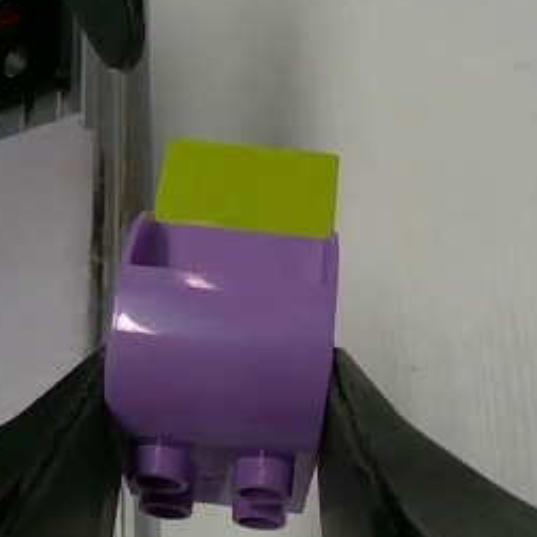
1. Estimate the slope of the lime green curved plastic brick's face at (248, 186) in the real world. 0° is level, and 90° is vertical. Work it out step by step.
Normal (right, down, forward): x=0.06, y=-0.58, z=-0.82
Up: x=-0.46, y=-0.28, z=-0.84
Result: 35°
